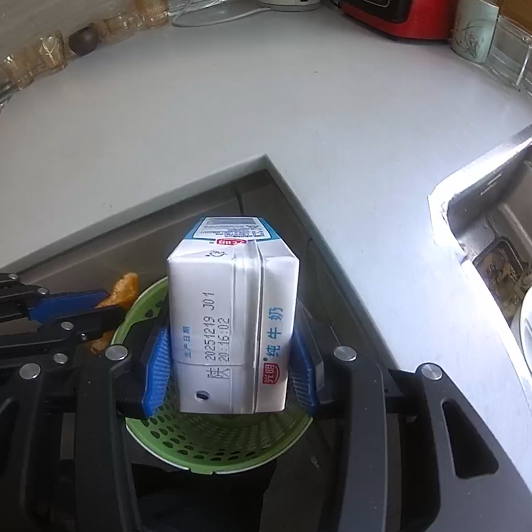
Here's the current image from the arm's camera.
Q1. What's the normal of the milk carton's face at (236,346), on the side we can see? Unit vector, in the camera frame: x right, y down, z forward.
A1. x=0.13, y=0.28, z=-0.95

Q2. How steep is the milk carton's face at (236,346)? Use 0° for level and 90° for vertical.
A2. 42 degrees

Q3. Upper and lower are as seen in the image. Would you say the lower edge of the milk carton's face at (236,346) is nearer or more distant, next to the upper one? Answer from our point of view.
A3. more distant

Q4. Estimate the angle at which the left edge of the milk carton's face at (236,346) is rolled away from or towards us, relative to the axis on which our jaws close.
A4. 0 degrees

